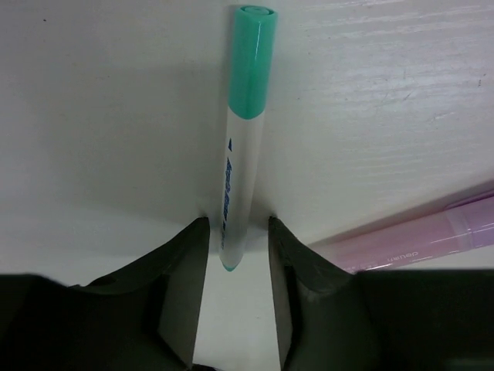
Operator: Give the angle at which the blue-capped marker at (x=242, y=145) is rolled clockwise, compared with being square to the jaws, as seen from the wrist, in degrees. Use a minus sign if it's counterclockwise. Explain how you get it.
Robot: Ends: upper (x=256, y=6); lower (x=230, y=270)
Axis, lower to upper (right, down, forward): (0.09, -0.76, -0.65)
Fingers: (0.00, -0.76, 0.65)
Result: 6
